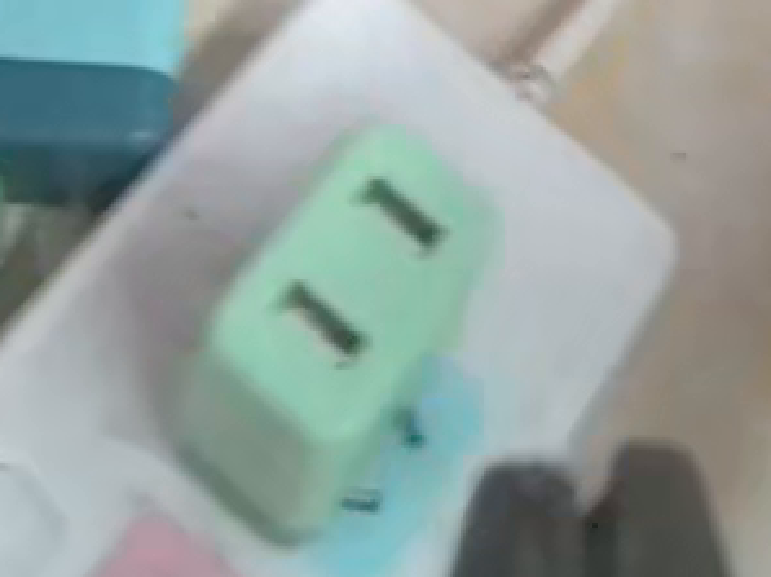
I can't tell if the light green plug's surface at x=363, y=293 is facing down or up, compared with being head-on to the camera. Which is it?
Up.

